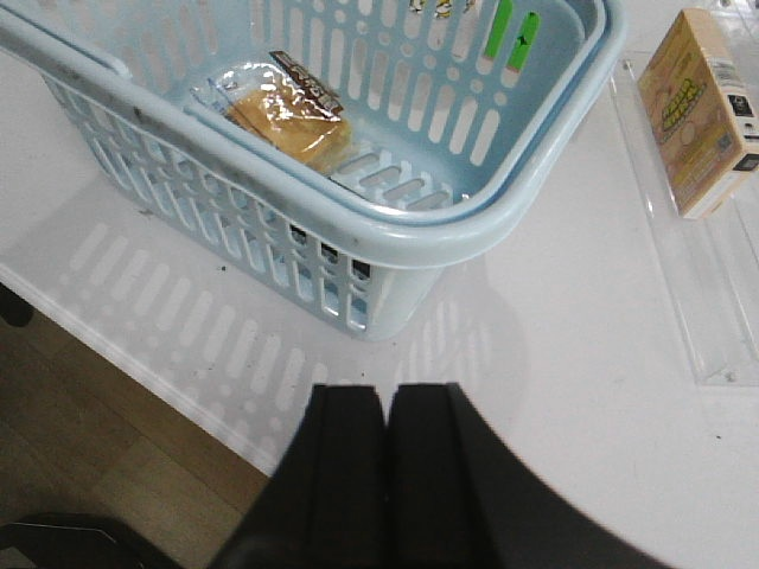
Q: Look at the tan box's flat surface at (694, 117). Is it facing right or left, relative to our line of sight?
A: Left.
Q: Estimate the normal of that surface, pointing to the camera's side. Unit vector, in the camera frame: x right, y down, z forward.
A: x=-0.99, y=-0.05, z=-0.11
